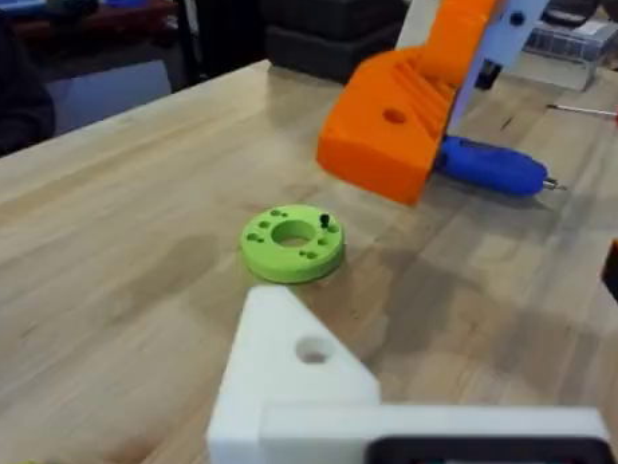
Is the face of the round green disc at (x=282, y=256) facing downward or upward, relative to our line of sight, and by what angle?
48 deg up
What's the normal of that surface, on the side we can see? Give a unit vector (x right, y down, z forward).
x=-0.05, y=-0.77, z=-0.63
